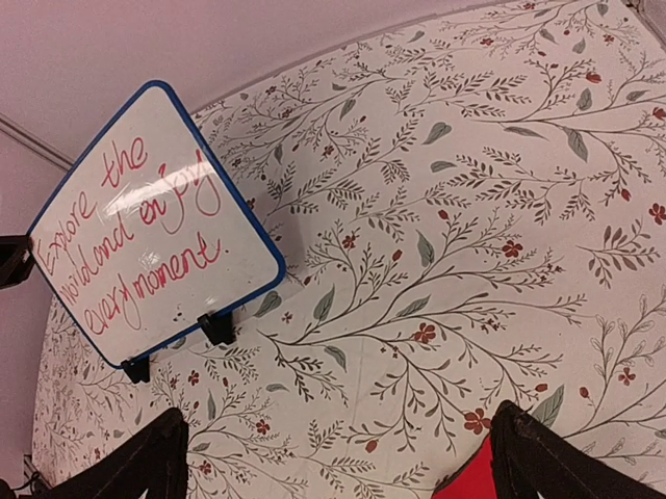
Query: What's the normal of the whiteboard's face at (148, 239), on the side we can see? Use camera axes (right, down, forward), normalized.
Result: x=-0.12, y=0.36, z=-0.93
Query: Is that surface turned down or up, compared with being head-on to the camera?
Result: down
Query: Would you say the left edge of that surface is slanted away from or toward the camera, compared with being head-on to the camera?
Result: away from the camera
